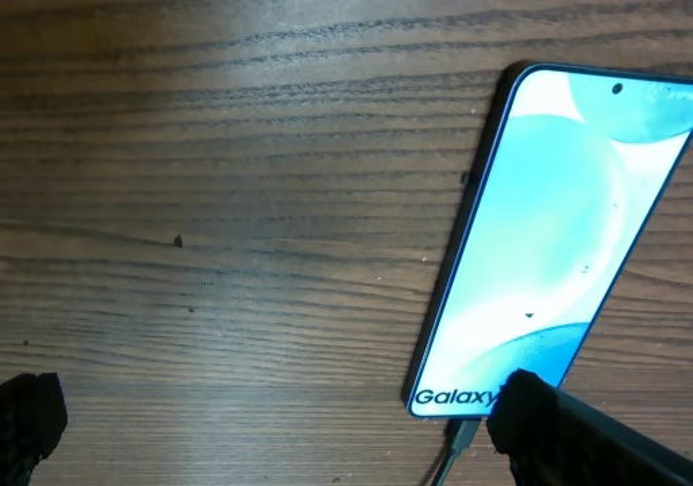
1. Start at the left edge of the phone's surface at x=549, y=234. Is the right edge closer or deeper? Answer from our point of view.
deeper
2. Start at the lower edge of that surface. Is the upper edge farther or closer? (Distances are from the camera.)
closer
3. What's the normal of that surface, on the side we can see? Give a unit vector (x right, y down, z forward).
[0.25, 0.45, -0.86]
